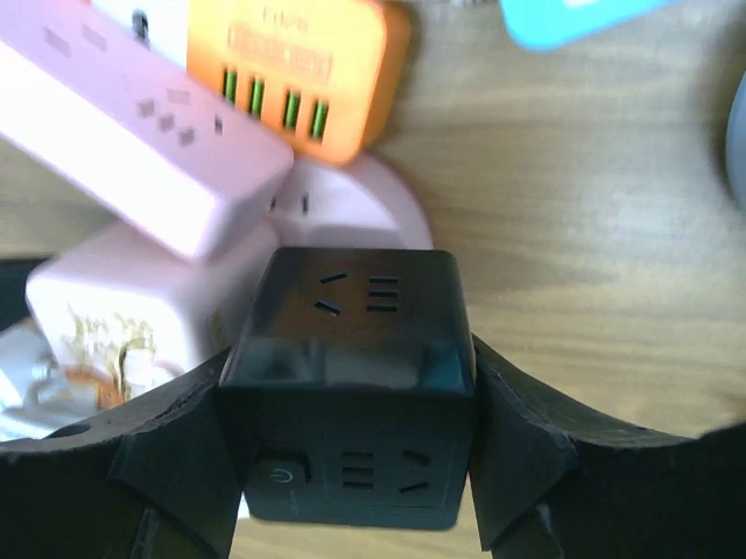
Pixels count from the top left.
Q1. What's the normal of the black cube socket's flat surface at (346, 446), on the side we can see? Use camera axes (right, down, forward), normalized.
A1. (-0.04, 0.54, -0.84)

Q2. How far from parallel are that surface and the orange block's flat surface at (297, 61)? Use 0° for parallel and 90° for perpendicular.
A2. 12 degrees

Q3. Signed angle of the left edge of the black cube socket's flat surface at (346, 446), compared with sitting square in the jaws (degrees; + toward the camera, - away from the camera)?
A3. -2

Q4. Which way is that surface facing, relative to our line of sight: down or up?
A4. down

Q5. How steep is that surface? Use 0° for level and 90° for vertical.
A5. 12 degrees

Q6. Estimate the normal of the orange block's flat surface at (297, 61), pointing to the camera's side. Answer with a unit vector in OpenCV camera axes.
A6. (-0.25, 0.48, -0.84)

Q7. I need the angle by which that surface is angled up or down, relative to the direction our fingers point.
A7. 20 degrees up

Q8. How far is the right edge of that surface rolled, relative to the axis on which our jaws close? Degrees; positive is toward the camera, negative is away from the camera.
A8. 14

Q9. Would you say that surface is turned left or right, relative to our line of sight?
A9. left

